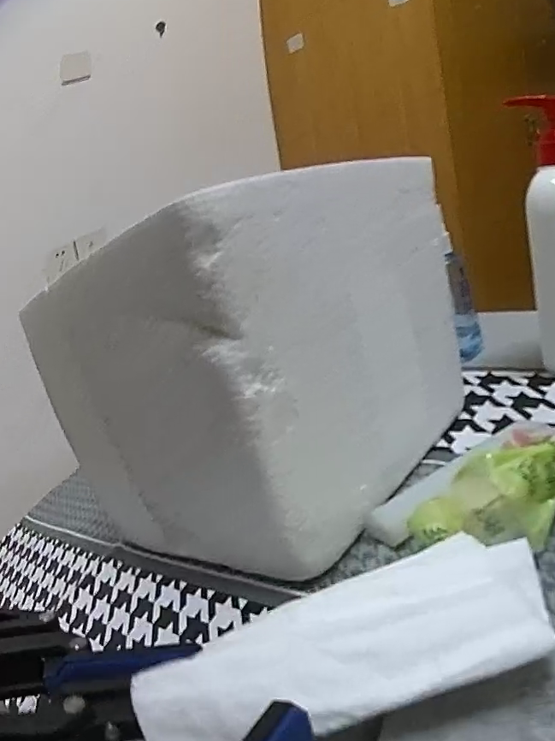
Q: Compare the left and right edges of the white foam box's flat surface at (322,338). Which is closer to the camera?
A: Left
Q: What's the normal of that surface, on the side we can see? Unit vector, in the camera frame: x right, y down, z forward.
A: (0.71, -0.05, -0.70)
